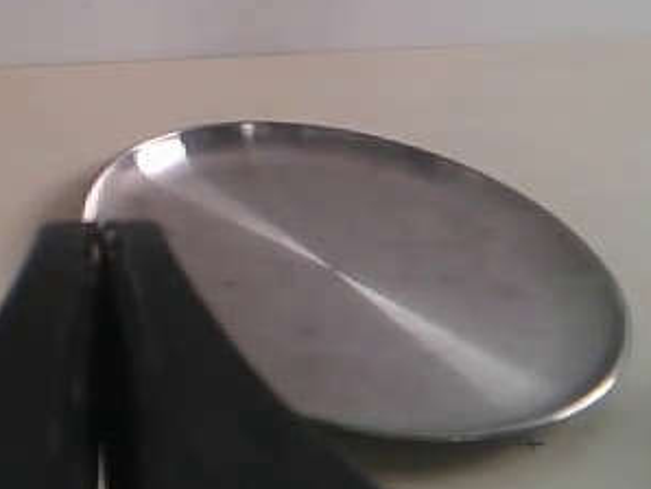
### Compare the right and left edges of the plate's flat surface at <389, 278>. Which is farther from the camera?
Right

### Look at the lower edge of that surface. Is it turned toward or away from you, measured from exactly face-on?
Toward

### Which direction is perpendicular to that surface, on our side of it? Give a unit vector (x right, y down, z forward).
[0.14, -0.85, -0.50]

